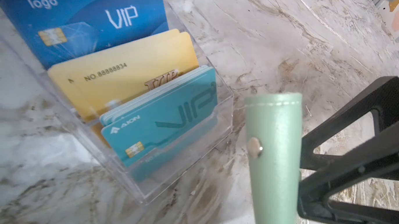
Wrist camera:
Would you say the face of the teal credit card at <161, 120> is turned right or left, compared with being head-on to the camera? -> right
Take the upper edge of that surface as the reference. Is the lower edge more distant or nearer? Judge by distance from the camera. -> more distant
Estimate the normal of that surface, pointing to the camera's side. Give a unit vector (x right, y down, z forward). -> (0.64, 0.38, -0.66)
